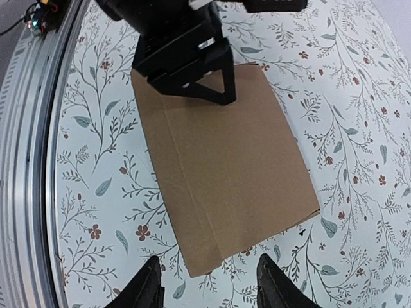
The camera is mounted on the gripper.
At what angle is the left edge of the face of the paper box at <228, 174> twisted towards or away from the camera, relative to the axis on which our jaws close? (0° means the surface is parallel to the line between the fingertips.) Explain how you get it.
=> Normal (right, down, forward): x=0.18, y=-0.23, z=-0.96
Line between the fingertips: x=1.00, y=-0.02, z=-0.01
Result: towards by 11 deg
